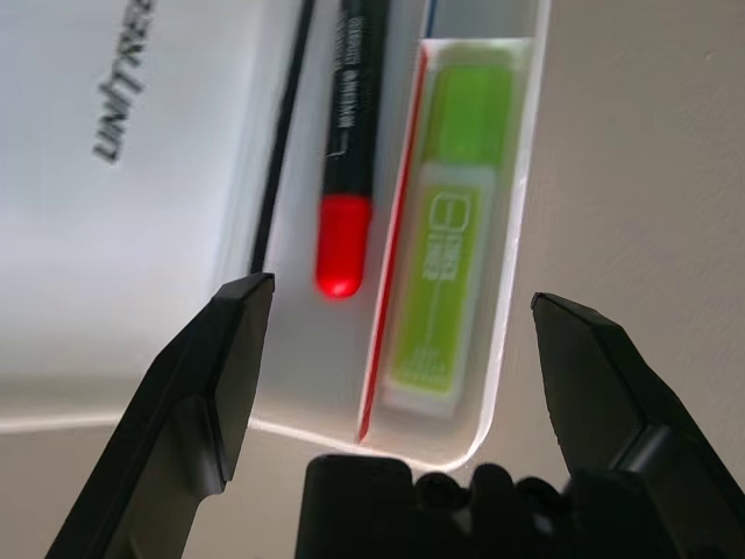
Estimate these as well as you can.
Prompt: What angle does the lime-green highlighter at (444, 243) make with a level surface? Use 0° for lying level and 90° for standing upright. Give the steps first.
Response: Ends: upper (474, 62); lower (416, 411)
Axis, lower to upper (right, down, forward): x=0.18, y=-0.98, z=0.09
Up: x=-0.29, y=-0.17, z=-0.94
Result: 2 deg

